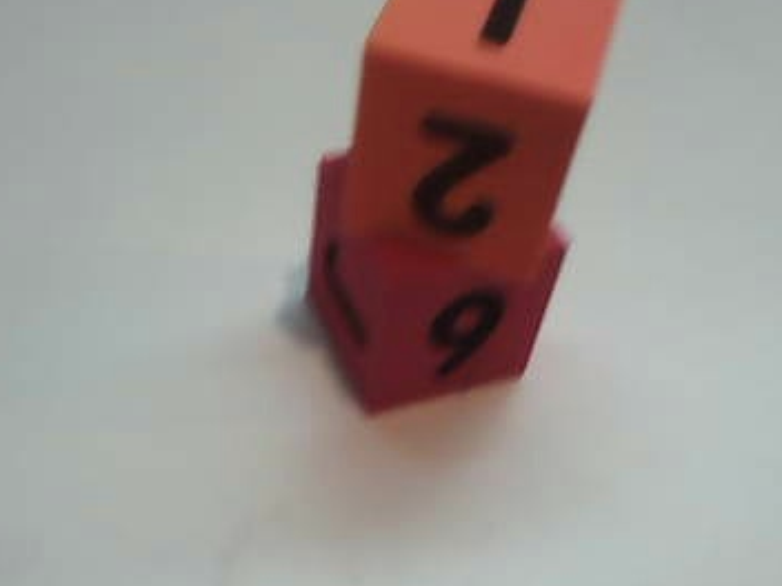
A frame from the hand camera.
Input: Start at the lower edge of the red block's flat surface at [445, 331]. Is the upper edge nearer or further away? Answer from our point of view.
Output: Nearer
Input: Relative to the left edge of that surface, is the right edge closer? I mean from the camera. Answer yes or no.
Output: No
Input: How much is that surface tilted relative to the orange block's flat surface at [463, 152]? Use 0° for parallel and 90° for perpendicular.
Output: 32 degrees
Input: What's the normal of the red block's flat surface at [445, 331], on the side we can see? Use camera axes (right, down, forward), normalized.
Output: [0.31, 0.68, -0.66]
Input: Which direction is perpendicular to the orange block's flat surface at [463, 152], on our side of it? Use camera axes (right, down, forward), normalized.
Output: [-0.25, 0.67, -0.70]
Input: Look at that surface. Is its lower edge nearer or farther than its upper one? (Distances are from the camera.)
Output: Farther
